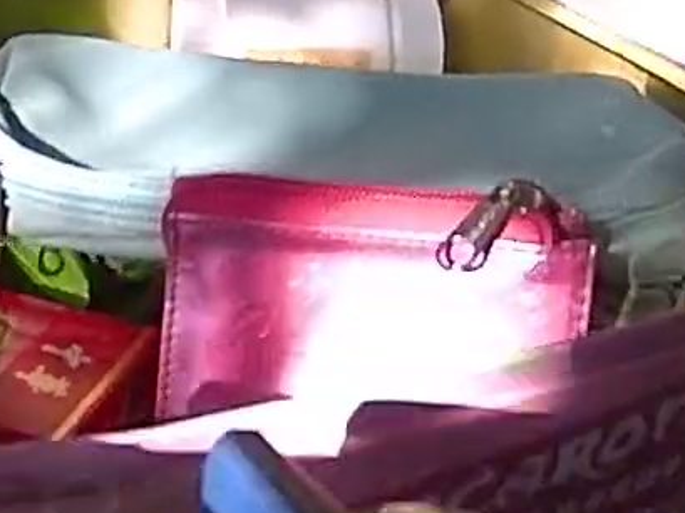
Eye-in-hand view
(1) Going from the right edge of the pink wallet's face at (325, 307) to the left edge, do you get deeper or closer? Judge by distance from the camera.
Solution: Deeper.
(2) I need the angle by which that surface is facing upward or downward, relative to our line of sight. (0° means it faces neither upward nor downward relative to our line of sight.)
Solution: Downward by 19°.
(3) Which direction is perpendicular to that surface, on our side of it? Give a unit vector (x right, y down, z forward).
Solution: x=-0.20, y=0.28, z=-0.94
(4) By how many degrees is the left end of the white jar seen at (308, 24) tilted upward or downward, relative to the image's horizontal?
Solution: Upward by 3°.
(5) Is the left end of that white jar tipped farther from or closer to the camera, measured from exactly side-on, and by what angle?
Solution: Closer to the camera by 7°.
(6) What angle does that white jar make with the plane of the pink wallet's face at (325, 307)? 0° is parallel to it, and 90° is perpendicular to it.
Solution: 19°.
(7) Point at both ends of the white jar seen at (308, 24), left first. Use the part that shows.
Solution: (169, 19) and (446, 31)
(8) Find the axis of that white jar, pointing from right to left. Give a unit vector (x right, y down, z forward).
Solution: x=-0.99, y=-0.04, z=-0.15
